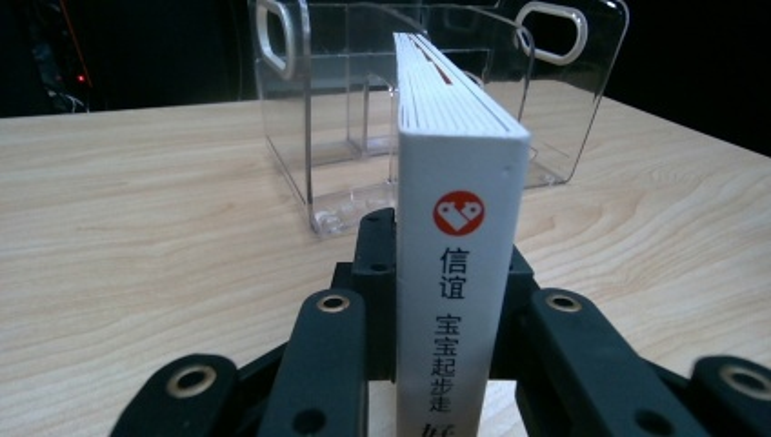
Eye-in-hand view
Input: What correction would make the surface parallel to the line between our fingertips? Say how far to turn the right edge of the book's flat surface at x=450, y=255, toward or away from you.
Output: turn it away from me by 4 degrees
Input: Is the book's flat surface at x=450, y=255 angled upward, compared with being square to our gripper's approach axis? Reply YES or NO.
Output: NO
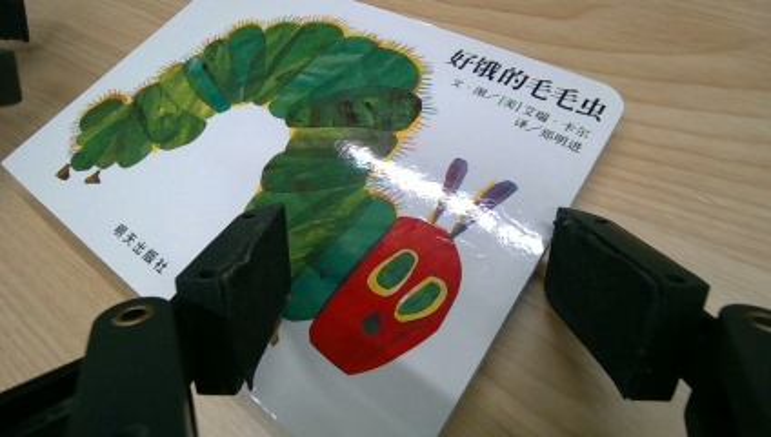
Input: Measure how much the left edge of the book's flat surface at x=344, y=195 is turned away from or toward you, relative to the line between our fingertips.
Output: away by 10 degrees
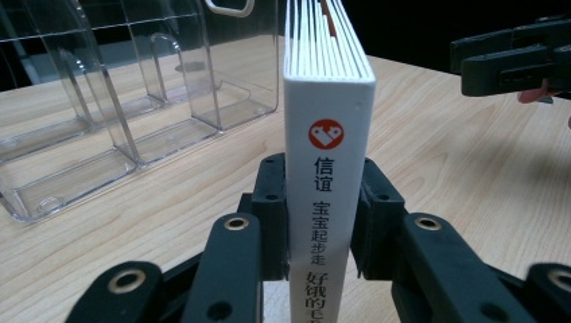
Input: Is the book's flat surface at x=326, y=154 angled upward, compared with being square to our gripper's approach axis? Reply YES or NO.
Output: NO
